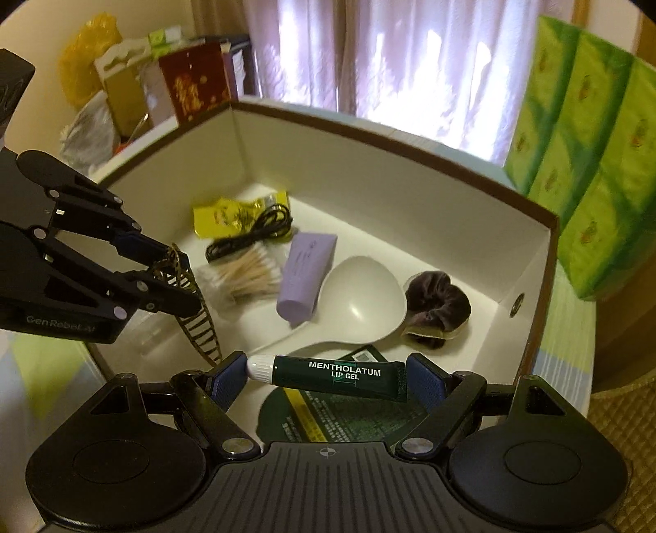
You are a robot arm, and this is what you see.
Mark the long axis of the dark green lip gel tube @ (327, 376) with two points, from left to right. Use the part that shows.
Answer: (247, 365) and (408, 383)
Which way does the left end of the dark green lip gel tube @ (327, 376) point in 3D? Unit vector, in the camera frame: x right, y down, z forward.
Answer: x=-0.99, y=-0.13, z=-0.01
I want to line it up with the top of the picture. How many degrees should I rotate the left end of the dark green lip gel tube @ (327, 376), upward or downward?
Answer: Turn it 7° down
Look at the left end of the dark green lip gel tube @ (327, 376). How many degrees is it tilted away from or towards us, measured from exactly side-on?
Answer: 3° towards
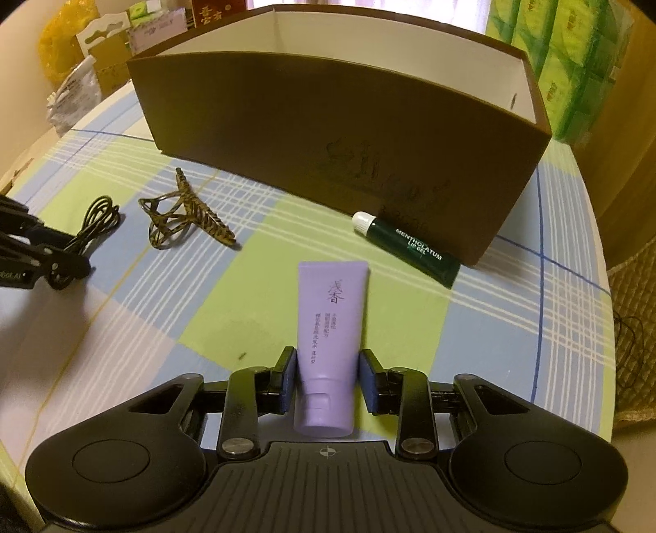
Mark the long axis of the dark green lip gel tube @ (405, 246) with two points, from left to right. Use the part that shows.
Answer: (352, 217) and (457, 277)
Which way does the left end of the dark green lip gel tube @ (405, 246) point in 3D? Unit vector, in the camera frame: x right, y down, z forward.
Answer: x=-0.84, y=-0.49, z=0.22
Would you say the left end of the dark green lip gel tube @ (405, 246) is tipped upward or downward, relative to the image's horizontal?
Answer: Up
